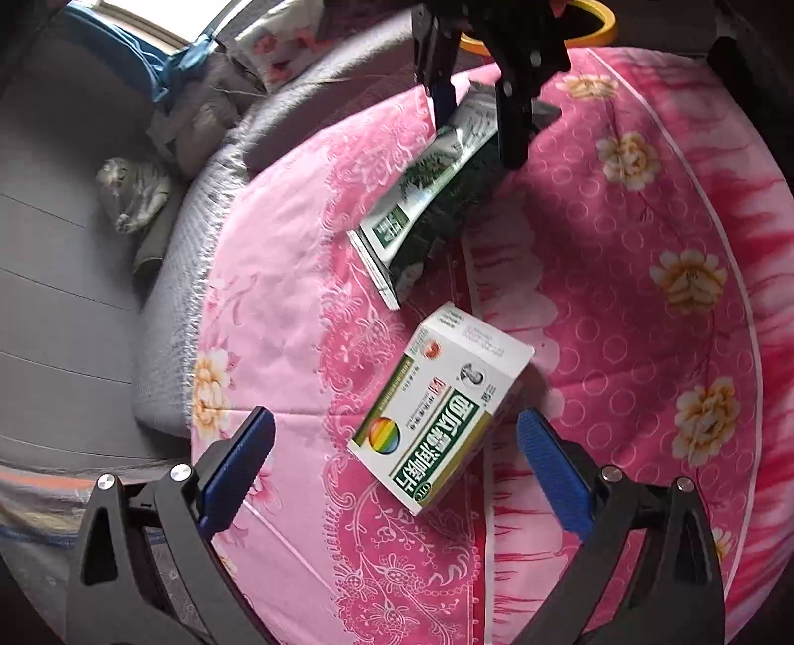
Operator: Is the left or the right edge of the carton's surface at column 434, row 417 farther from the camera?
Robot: Left.
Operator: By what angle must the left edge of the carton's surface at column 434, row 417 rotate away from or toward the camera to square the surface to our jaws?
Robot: Turn it toward the camera by 32°.
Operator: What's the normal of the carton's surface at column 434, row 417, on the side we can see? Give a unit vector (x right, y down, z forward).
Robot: x=-0.52, y=-0.26, z=-0.81
